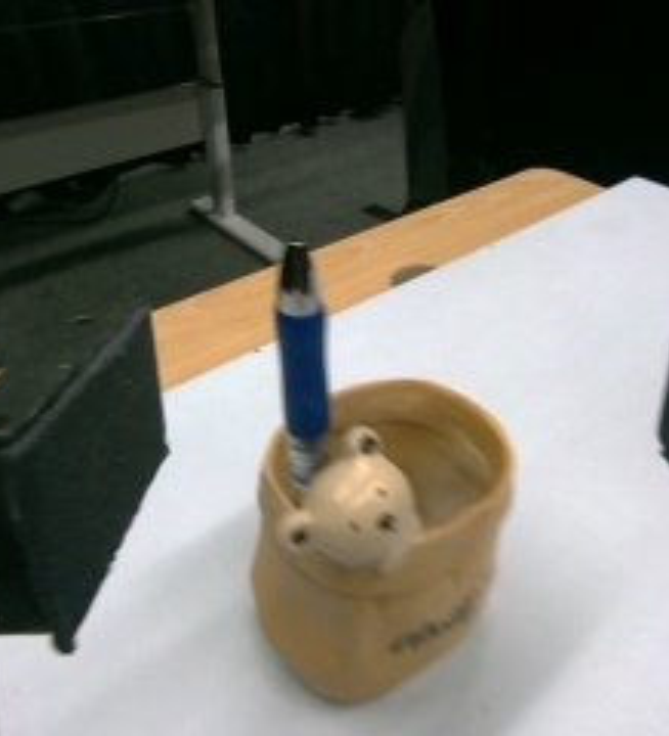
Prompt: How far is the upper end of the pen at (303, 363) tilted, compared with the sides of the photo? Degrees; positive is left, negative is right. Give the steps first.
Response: Ends: upper (294, 243); lower (312, 482)
Result: 4

